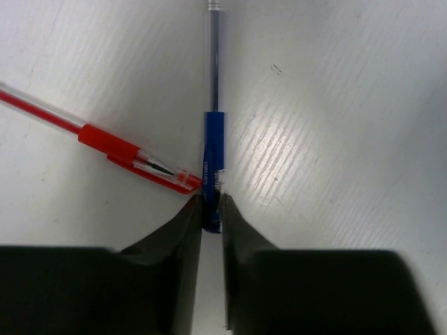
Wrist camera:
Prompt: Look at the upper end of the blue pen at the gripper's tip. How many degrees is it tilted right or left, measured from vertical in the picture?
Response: 0 degrees

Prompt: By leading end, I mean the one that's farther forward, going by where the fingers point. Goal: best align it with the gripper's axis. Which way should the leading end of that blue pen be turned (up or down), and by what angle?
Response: Turn it down by 42 degrees

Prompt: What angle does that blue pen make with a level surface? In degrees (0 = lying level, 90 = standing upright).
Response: 6 degrees

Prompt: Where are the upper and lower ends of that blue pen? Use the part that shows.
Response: (214, 0) and (212, 232)

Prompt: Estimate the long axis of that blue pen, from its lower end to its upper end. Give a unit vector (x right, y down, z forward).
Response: [0.01, -1.00, -0.04]

